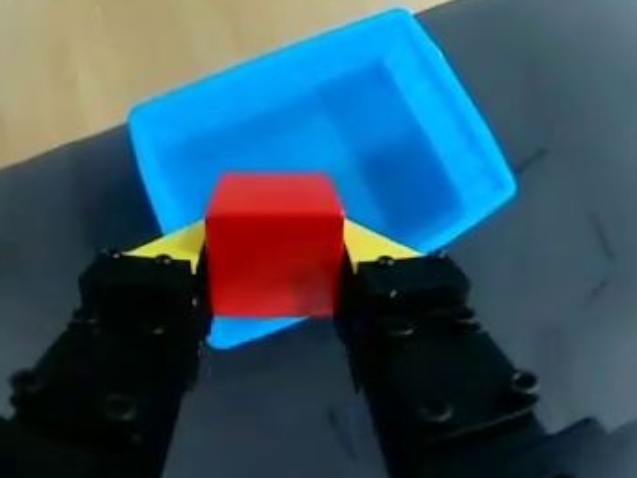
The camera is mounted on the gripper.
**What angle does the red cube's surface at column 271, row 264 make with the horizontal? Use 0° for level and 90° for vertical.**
32 degrees.

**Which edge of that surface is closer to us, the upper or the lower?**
Upper.

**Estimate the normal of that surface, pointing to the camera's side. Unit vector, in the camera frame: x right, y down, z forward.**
(0.09, 0.47, -0.88)

